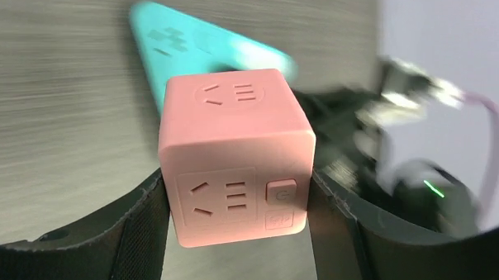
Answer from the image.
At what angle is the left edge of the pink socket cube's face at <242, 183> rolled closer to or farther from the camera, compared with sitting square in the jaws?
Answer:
closer to the camera by 7°
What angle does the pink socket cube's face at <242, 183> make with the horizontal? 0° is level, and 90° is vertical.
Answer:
42°
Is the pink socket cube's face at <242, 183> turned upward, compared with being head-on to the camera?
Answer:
nope
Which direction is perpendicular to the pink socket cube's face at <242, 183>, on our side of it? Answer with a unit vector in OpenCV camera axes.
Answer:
(0.14, 0.53, -0.84)
